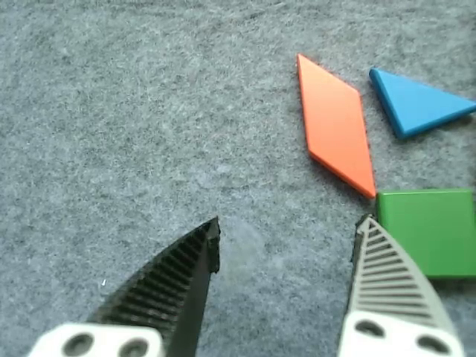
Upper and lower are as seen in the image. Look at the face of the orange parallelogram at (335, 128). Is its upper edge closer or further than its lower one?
further
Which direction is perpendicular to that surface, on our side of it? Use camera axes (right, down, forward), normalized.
(-0.17, -0.20, -0.96)
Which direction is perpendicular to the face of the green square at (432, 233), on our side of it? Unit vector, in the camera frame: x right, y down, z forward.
(-0.18, -0.20, -0.96)
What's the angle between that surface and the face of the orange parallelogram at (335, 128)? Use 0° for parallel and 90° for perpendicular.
0°
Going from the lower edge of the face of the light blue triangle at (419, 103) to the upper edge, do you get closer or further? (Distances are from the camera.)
further
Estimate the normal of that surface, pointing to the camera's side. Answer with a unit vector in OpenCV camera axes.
(-0.18, -0.19, -0.96)
